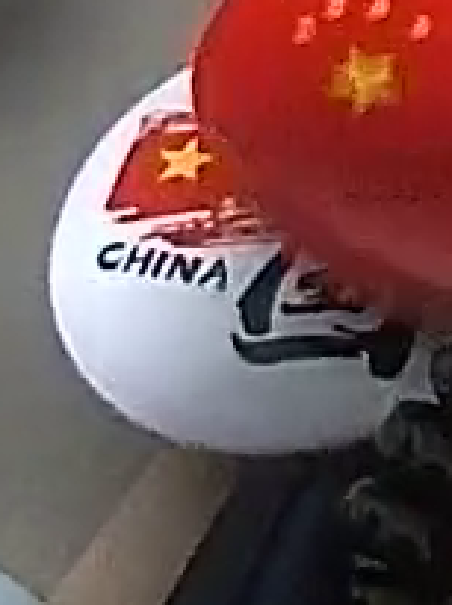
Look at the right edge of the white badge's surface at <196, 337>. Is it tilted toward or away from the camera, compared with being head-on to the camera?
Toward.
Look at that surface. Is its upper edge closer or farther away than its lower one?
Farther away.
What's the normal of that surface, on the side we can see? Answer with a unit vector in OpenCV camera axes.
(-0.39, -0.45, -0.80)
